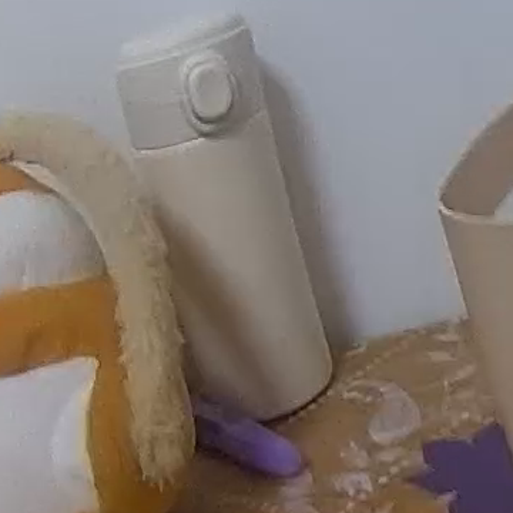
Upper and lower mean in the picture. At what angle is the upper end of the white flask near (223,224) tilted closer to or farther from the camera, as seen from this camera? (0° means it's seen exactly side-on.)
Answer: 17 degrees closer to the camera
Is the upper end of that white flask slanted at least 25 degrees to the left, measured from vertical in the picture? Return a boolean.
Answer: false
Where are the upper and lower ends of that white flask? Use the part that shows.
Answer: (182,26) and (279,419)
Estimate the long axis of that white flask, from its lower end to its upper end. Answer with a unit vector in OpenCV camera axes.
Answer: x=-0.26, y=-0.91, z=-0.32
